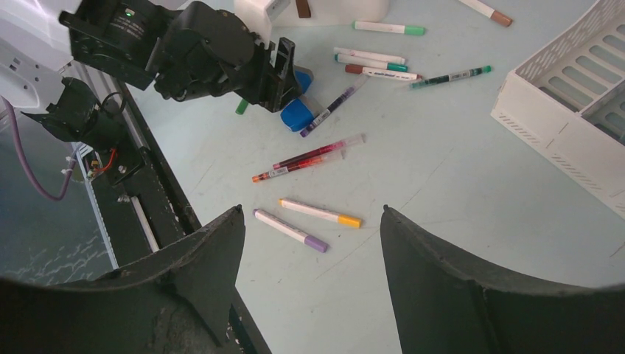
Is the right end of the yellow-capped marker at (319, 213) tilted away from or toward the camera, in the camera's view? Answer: Toward.
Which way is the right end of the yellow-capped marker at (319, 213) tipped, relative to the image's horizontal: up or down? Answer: Down.
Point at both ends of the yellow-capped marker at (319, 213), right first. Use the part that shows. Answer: (361, 224) and (278, 201)
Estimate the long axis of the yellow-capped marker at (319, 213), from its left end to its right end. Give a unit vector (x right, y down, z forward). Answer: (0.90, 0.21, -0.37)
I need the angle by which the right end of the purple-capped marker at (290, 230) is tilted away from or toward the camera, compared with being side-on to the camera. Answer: 23 degrees toward.
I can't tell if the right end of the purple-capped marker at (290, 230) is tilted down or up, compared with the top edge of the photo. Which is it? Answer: Down.
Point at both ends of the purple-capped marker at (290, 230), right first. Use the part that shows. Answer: (327, 249) and (253, 211)
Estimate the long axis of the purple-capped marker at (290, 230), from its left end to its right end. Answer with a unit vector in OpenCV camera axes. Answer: (0.85, 0.36, -0.39)
